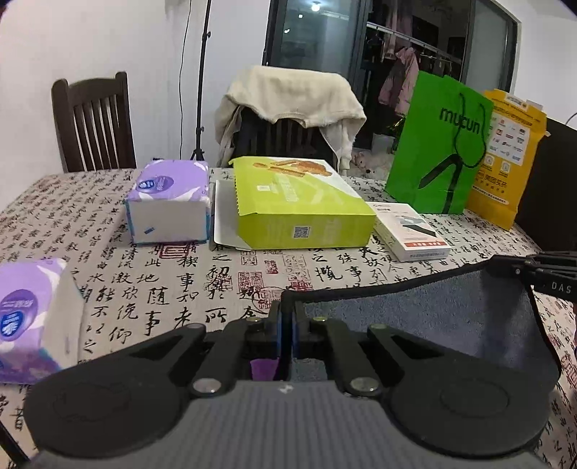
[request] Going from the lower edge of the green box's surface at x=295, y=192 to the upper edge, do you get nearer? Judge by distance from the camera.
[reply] No
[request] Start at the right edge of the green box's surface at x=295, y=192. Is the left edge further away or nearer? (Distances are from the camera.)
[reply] Nearer
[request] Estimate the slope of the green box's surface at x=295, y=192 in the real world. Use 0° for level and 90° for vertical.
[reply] 1°
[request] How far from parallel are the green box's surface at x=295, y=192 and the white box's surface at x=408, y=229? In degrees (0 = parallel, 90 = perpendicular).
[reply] 1°
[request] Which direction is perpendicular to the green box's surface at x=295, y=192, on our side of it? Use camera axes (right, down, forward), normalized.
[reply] (0.13, -0.82, -0.56)
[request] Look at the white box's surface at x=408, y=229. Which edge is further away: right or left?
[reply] The right edge
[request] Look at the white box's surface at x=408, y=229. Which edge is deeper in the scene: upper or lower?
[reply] The upper edge
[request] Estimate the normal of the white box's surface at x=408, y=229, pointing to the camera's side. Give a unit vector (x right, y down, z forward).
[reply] (0.12, -0.82, -0.56)
